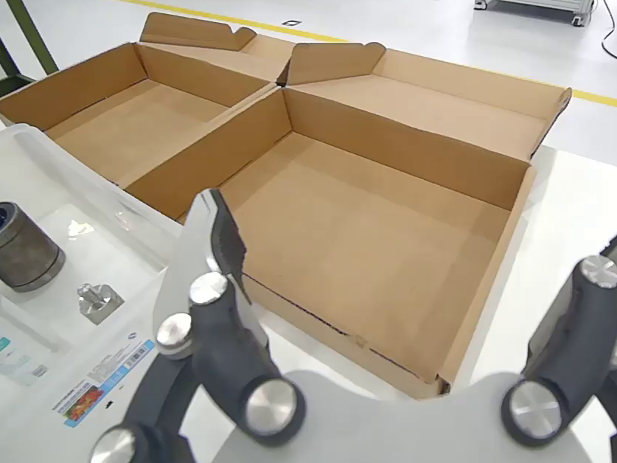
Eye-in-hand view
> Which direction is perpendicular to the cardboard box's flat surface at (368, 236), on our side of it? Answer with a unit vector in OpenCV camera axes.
[-0.20, -0.62, -0.76]
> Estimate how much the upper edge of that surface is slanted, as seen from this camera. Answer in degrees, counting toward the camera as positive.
-37
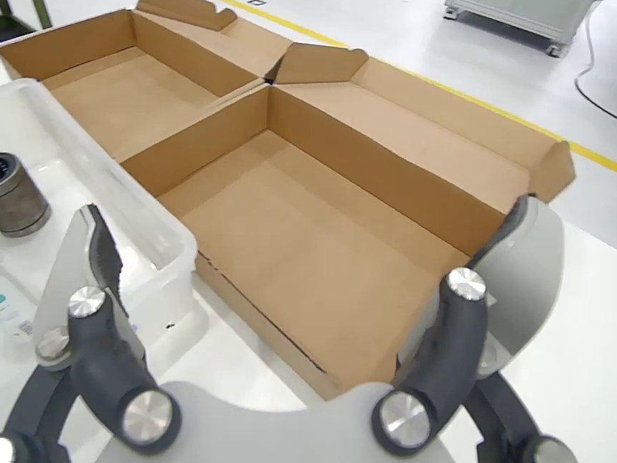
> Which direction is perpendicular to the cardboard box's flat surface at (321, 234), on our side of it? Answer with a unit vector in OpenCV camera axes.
[0.11, -0.57, -0.81]
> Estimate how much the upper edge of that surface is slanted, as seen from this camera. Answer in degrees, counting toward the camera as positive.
-35
